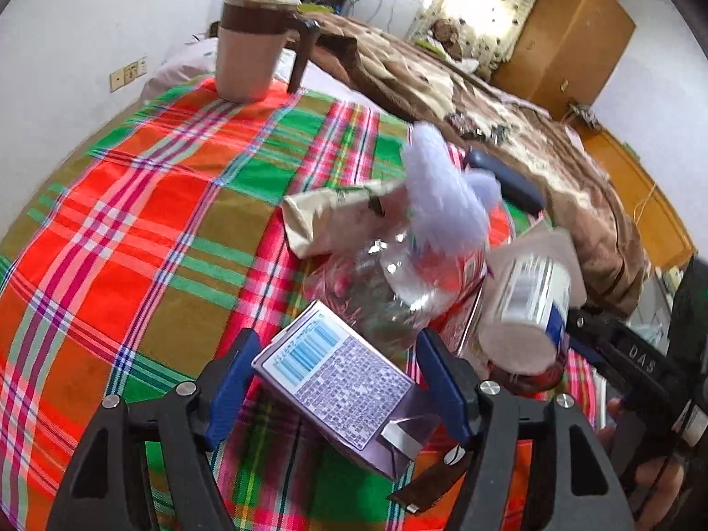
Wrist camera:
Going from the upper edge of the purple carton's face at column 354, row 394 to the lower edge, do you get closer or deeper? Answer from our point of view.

Closer.

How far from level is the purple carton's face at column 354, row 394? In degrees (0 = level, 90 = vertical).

2 degrees.

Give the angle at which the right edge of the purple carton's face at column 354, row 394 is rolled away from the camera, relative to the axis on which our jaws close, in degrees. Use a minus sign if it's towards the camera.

14

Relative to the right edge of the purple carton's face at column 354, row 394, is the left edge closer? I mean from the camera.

Yes.

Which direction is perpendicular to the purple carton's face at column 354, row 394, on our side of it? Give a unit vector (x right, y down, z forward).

[0.29, -0.55, -0.78]

